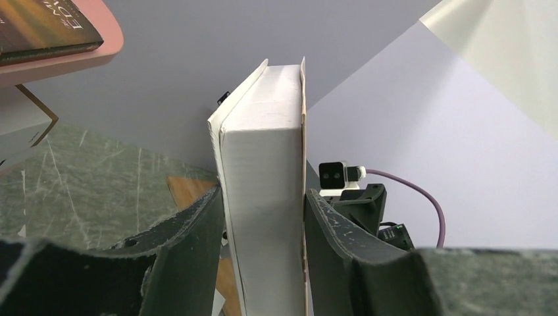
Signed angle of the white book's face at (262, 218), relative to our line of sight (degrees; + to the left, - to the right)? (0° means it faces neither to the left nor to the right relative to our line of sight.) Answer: 4
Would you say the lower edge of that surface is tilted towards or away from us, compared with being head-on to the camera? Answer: away
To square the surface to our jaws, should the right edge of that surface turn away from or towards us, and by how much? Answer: 0°
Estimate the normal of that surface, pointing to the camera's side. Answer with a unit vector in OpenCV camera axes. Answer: x=-0.01, y=0.43, z=-0.90
